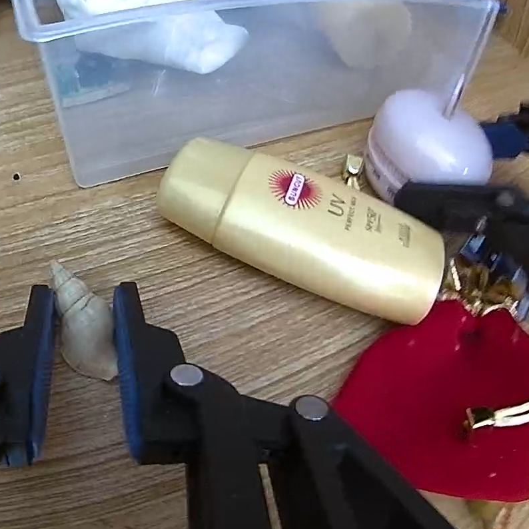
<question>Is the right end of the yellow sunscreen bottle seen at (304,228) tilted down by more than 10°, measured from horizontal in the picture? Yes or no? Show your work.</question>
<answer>Ends: right (439,291); left (165,169)
Result: yes</answer>
